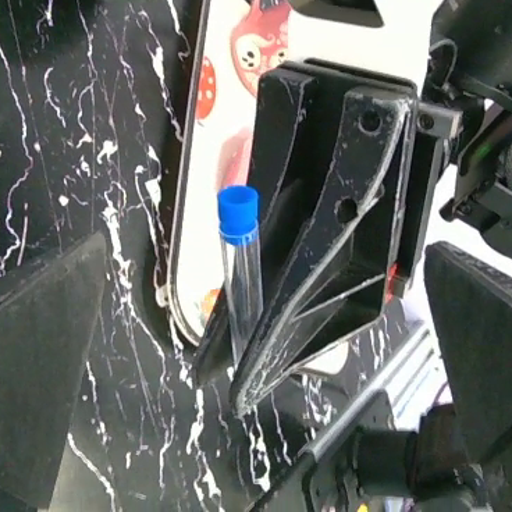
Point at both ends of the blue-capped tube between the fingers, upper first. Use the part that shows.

(239, 185) and (243, 364)

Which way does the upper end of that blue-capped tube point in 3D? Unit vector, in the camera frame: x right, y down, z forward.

[0.00, -0.78, -0.63]

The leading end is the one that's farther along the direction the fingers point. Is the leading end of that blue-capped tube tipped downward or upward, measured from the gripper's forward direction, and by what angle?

72 degrees up

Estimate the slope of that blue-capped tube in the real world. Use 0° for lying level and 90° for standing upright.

28 degrees

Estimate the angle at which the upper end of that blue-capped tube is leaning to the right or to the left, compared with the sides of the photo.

1 degree left

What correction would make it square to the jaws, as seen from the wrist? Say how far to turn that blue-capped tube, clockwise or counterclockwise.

0 degrees

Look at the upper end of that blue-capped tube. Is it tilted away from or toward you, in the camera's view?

toward

